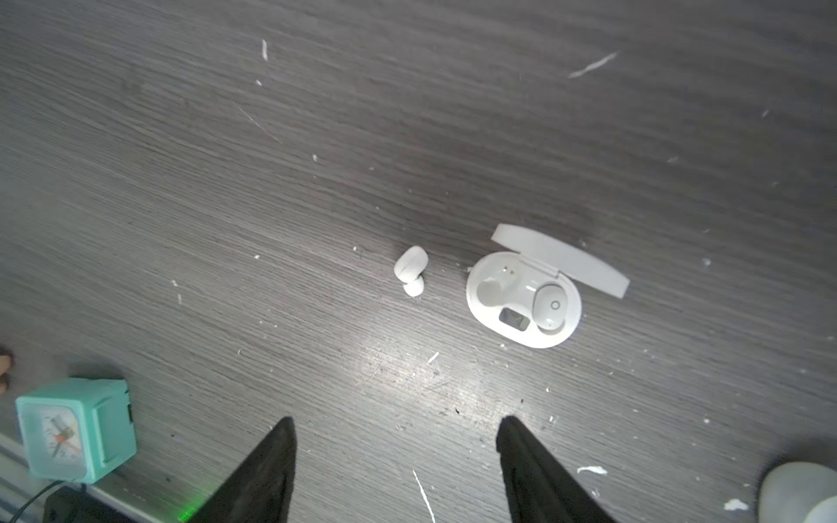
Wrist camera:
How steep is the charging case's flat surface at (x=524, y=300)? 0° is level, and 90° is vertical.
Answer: 3°.
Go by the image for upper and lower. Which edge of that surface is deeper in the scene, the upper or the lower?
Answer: Lower.
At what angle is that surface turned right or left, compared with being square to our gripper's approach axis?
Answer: 14° left.
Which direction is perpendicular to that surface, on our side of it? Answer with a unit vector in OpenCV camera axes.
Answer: (-0.16, 0.11, -0.98)
